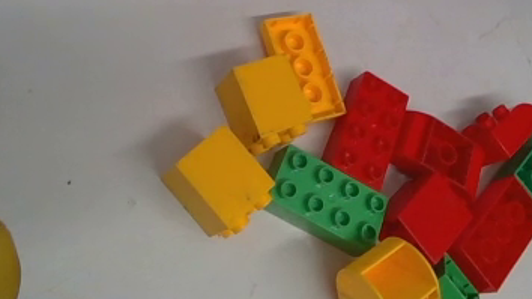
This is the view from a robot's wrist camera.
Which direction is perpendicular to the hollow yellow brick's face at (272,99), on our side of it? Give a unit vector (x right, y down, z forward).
x=0.36, y=-0.25, z=-0.90

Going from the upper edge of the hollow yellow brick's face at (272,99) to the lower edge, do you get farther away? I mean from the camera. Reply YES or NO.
NO

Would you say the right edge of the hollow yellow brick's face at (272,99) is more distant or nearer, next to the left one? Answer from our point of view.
More distant

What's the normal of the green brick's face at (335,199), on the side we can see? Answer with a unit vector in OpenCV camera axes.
x=0.33, y=-0.21, z=-0.92

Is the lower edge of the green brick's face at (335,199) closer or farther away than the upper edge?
Closer

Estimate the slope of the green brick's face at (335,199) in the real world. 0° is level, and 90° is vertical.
2 degrees

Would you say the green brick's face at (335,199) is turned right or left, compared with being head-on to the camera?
Right

